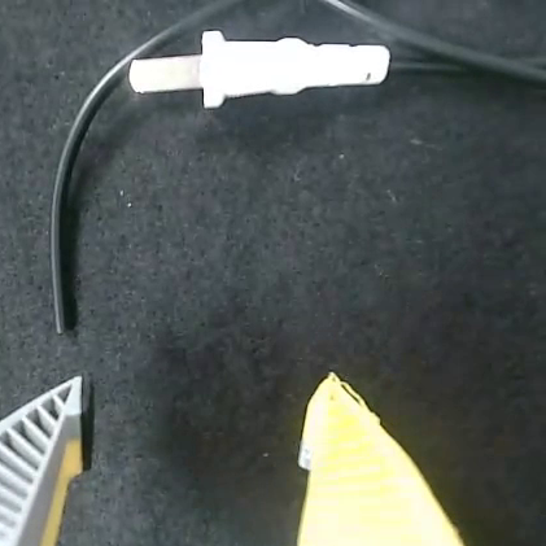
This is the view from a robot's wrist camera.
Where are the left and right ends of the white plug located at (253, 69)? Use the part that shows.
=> (128, 75) and (389, 63)
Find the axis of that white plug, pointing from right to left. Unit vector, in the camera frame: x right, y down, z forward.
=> x=-1.00, y=-0.03, z=-0.05
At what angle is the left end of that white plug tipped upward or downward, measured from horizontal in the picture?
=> 3° downward.
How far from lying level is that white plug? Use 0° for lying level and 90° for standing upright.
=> 5°.
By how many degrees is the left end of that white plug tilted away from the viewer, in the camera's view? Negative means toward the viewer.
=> 0
